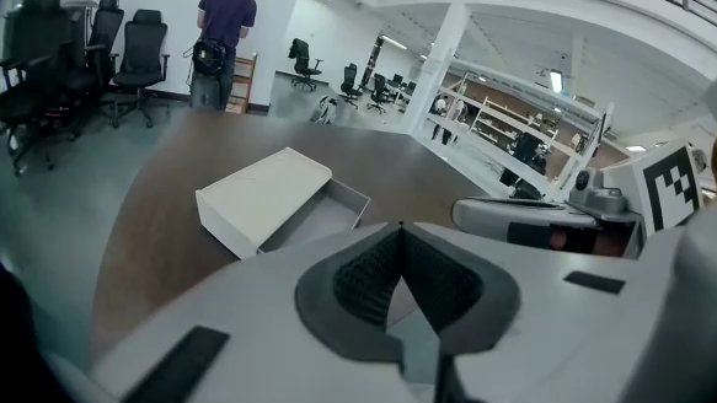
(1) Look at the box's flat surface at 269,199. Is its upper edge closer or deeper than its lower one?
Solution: deeper
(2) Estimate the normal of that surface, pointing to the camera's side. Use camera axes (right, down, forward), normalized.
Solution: x=0.31, y=-0.70, z=-0.64
